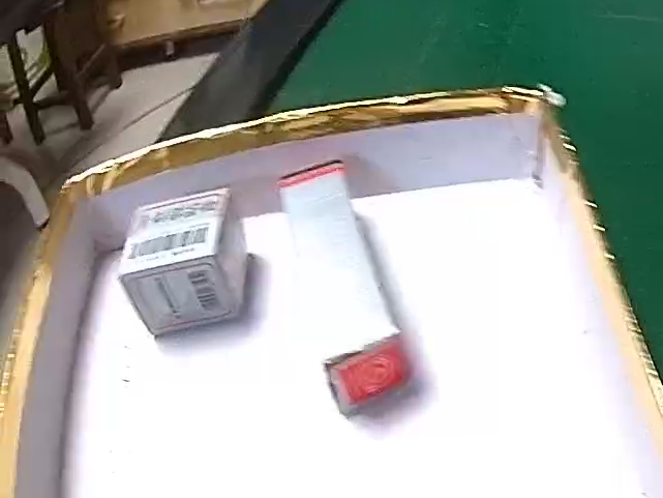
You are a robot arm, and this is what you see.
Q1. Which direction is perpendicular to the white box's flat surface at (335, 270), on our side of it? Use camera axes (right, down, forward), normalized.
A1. (-0.24, -0.67, -0.71)

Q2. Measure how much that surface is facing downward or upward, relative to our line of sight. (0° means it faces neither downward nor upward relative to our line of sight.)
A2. upward by 41°

